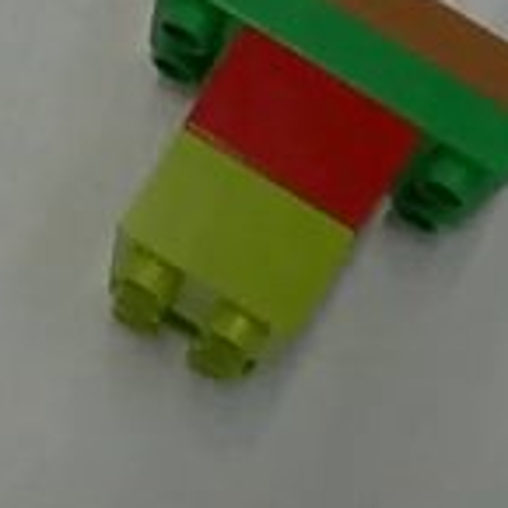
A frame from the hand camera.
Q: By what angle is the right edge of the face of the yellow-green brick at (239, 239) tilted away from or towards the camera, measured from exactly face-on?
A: towards the camera by 2°
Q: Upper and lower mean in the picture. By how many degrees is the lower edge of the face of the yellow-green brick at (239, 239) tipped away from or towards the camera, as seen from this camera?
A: away from the camera by 2°
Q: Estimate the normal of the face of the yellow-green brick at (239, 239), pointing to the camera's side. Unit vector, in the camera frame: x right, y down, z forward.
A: (-0.03, 0.05, -1.00)
